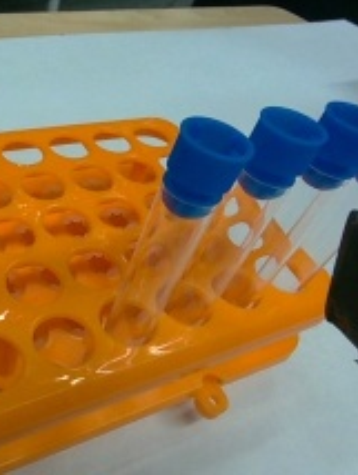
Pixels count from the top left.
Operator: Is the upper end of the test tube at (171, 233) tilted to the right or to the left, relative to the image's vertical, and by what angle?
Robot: 26° right.
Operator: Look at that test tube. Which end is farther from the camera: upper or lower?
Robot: Lower.
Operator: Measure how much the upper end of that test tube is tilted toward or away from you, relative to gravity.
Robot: 4° toward.
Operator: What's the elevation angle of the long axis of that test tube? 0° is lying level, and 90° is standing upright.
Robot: 86°.
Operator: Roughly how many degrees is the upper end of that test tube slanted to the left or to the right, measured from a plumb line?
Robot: 1° right.
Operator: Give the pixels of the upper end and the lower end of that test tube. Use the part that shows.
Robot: (226, 123) and (118, 340)
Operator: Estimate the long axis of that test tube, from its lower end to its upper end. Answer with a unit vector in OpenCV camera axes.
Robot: (0.33, -0.64, -0.69)
